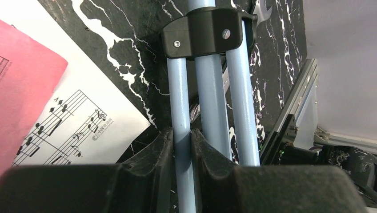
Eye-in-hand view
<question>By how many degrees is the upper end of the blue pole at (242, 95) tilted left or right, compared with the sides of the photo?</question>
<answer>Left by 6 deg</answer>
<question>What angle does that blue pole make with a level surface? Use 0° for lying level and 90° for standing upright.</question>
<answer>7 deg</answer>
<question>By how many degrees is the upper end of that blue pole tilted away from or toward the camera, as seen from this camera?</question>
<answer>Toward by 4 deg</answer>
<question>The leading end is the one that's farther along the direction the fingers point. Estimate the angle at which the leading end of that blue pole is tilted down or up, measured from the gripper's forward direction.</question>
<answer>Up by 45 deg</answer>
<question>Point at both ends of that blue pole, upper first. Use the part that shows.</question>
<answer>(234, 23) and (249, 165)</answer>
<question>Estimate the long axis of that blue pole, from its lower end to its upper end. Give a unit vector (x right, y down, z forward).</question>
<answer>[-0.13, -0.99, -0.08]</answer>
